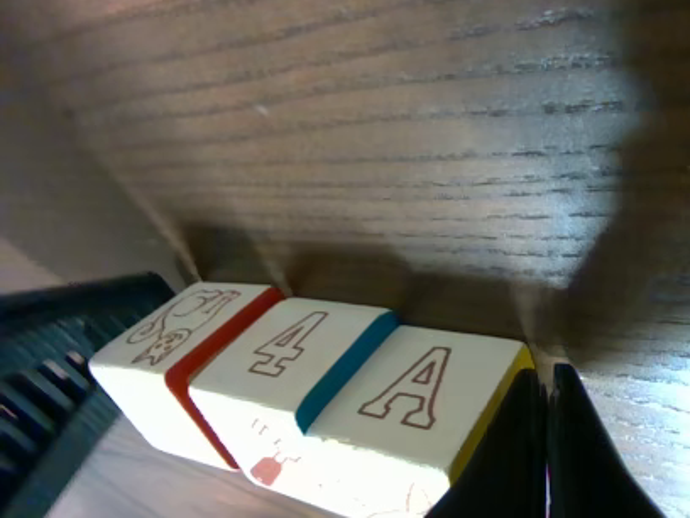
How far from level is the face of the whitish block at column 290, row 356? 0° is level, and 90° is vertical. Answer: 89°.
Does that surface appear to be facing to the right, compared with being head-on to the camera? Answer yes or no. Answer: No.
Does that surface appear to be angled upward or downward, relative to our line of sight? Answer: Up.
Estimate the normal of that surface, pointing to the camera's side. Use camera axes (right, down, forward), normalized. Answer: [-0.34, -0.84, -0.42]
